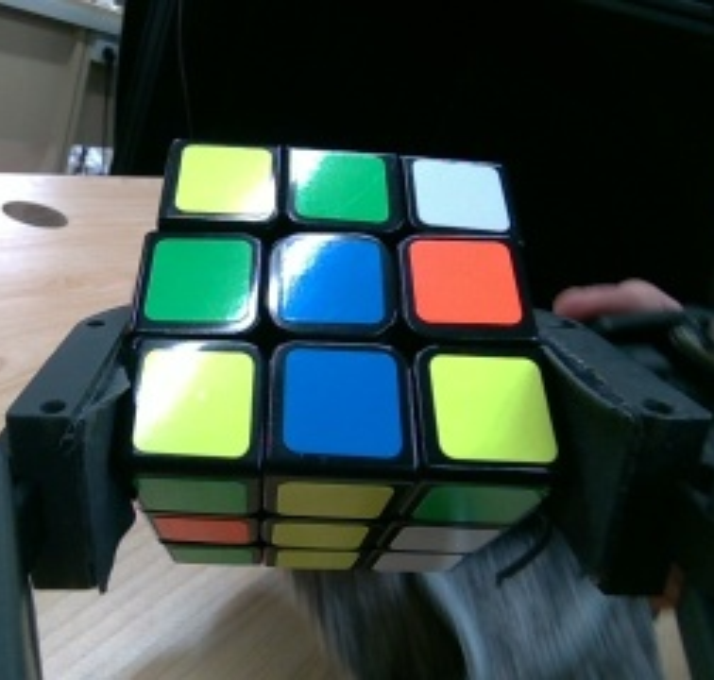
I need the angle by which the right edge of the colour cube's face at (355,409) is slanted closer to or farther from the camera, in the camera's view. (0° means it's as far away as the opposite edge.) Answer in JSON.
{"direction": "farther", "degrees": 7}

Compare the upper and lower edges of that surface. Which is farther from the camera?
Upper

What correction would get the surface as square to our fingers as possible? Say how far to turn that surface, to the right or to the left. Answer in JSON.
{"turn": "right", "degrees": 3}

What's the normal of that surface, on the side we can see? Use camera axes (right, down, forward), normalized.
x=0.11, y=-0.47, z=-0.88

